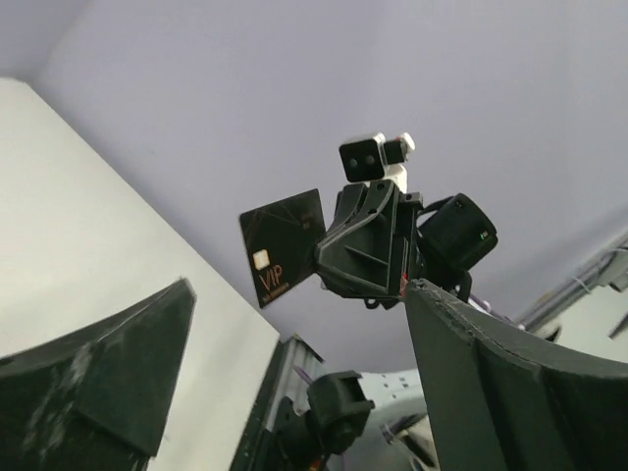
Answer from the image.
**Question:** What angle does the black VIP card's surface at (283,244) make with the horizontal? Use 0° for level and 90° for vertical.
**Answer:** 38 degrees

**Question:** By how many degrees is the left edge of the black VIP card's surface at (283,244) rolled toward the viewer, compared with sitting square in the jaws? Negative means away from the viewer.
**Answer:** 56

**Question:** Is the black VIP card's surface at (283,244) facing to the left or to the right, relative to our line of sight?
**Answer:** right

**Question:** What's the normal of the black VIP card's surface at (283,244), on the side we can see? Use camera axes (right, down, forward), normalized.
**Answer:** (0.82, -0.12, -0.55)

